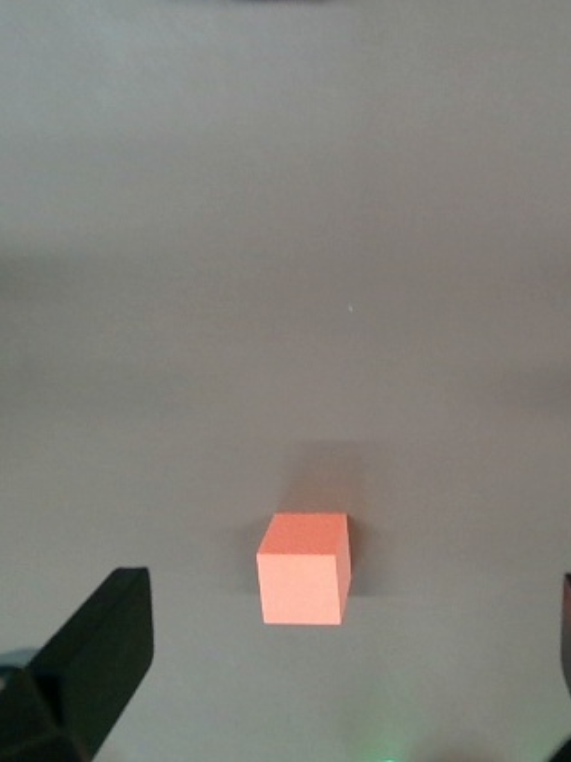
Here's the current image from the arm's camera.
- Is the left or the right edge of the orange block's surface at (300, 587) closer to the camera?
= Right
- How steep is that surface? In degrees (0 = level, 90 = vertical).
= 5 deg
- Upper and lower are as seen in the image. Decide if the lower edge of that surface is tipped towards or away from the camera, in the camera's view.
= Away
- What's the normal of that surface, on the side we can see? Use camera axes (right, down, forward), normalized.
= x=-0.21, y=0.30, z=-0.93
